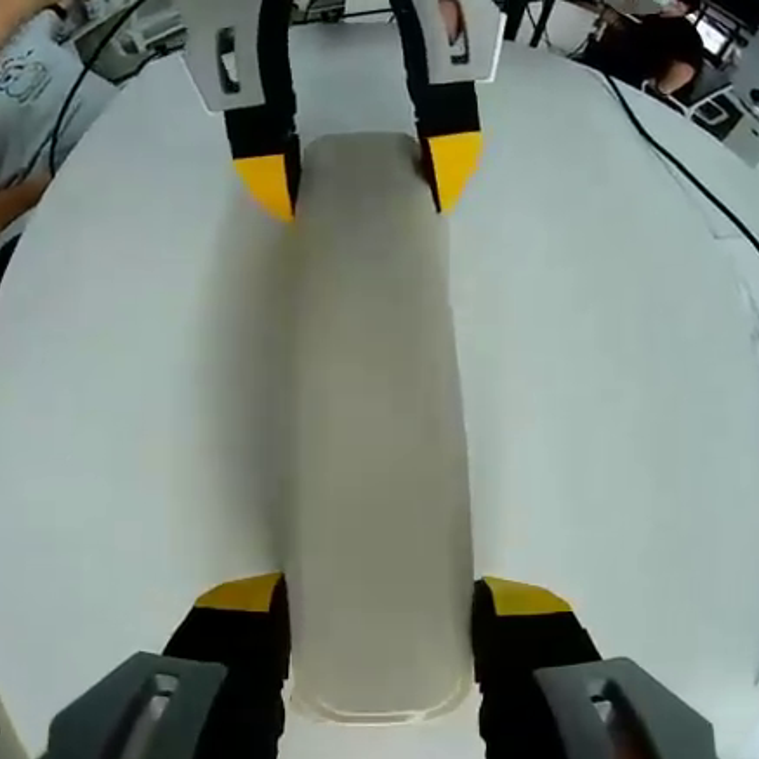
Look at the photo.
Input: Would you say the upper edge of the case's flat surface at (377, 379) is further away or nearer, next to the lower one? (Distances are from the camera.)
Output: Further away
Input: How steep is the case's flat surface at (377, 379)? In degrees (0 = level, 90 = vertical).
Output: 2°
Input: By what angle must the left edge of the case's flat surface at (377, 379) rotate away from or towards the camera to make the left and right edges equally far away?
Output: Turn it 1° away from the camera
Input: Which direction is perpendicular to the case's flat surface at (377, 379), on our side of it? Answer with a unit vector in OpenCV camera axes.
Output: x=0.02, y=-0.32, z=-0.95
